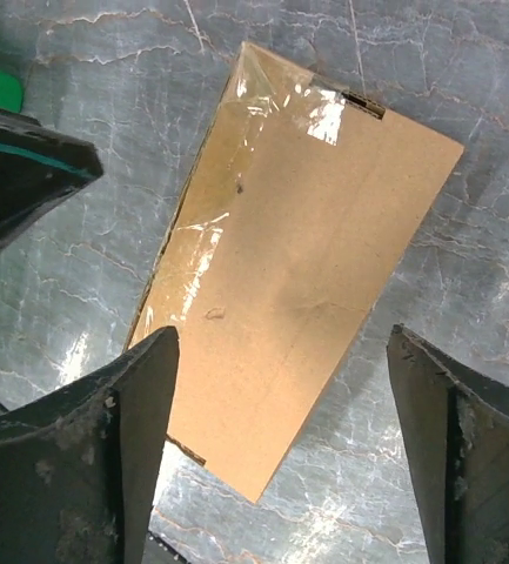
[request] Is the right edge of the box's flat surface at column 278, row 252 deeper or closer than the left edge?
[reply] closer
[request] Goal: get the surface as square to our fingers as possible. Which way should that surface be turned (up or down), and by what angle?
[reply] turn it down by 38°
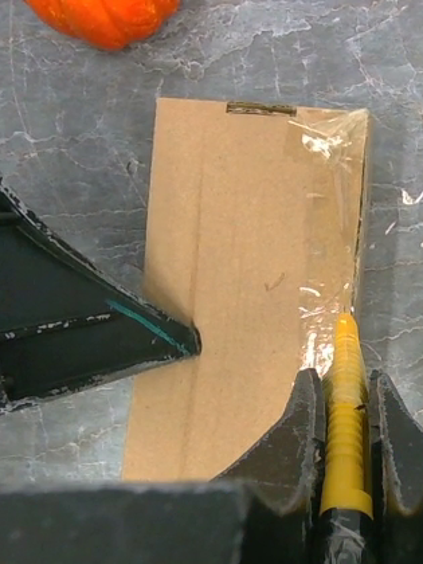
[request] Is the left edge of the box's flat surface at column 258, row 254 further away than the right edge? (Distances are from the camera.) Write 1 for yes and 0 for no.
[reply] 1
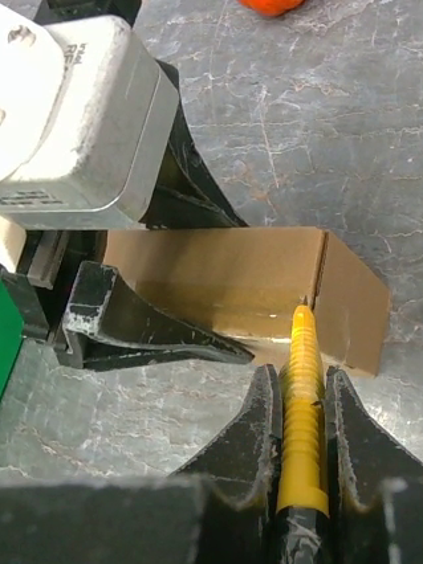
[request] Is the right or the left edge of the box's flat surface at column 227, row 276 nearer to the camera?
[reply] the right edge
